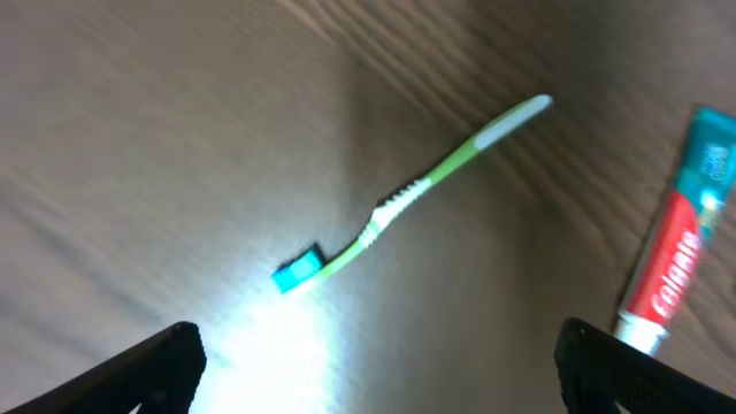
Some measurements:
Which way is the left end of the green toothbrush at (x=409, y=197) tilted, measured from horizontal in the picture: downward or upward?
down
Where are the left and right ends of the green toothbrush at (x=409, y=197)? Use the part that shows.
(x=284, y=297) and (x=545, y=89)
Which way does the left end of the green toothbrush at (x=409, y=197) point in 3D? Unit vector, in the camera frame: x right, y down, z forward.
[-0.78, 0.62, 0.09]
